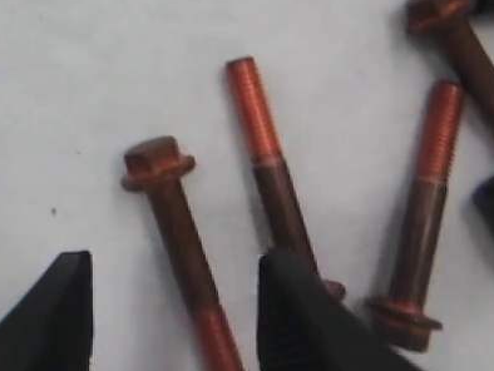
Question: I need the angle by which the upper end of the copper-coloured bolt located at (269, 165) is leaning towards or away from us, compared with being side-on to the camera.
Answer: Towards us by 6 degrees

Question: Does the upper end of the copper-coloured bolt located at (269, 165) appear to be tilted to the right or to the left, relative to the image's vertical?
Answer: To the left

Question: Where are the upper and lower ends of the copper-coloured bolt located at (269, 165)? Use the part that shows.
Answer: (239, 58) and (302, 277)

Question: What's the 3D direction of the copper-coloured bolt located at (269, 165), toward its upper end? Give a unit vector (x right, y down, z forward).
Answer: [-0.27, -0.96, -0.13]

